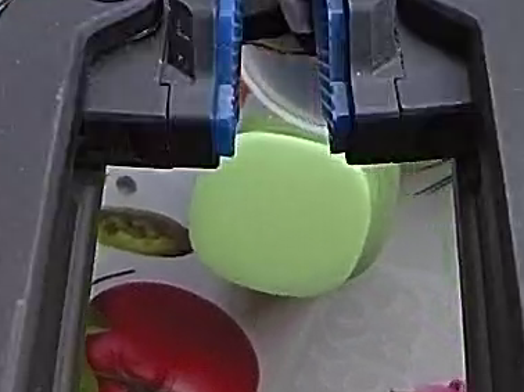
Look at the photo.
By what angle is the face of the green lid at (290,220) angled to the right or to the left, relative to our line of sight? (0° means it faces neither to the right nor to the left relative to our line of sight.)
Left by 14°.

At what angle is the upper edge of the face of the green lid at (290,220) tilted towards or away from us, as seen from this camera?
Towards by 15°.

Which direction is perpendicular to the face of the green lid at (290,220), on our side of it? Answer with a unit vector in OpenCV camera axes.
(-0.26, 0.21, -0.94)

